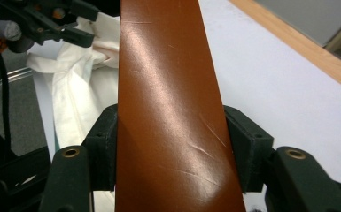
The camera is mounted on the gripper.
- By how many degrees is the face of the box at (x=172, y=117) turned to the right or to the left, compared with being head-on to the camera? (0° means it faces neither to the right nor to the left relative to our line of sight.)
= To the right by 7 deg
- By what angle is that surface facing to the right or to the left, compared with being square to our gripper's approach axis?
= To the right by 1 deg
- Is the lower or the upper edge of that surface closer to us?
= The lower edge
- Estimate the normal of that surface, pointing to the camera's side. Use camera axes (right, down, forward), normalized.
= [0.10, -0.43, -0.90]
